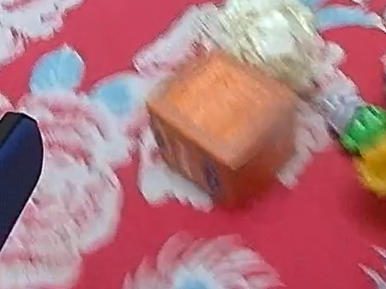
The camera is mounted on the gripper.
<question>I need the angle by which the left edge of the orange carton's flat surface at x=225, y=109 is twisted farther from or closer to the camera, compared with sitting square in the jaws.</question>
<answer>2° farther from the camera</answer>
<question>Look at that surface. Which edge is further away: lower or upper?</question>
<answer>The upper edge</answer>
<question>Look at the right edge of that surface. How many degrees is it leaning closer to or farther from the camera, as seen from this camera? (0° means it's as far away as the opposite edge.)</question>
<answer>4° closer to the camera</answer>
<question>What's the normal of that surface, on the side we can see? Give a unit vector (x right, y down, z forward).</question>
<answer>[-0.11, -0.52, -0.85]</answer>
